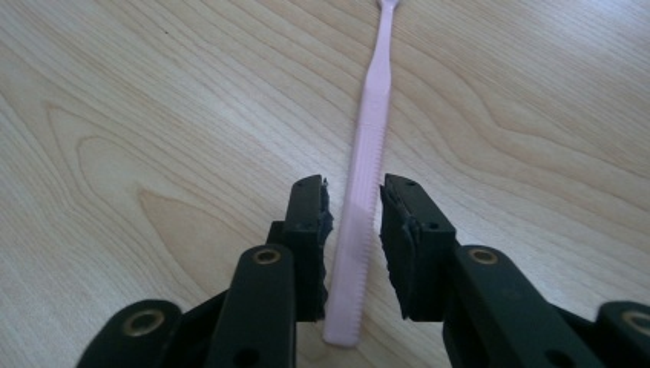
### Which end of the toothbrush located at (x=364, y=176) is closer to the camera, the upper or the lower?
Lower.

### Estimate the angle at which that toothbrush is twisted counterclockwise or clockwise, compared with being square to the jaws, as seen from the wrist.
12 degrees clockwise.

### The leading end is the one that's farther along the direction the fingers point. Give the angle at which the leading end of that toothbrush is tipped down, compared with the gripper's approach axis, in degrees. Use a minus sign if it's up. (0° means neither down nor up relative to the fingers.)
-55

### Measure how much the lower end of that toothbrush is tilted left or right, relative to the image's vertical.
8 degrees left.

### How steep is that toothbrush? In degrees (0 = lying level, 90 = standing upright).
1 degree.

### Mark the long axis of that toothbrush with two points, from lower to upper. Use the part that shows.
(x=339, y=345) and (x=388, y=0)

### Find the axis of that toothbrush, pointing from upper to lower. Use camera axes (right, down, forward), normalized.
x=-0.17, y=0.94, z=-0.31

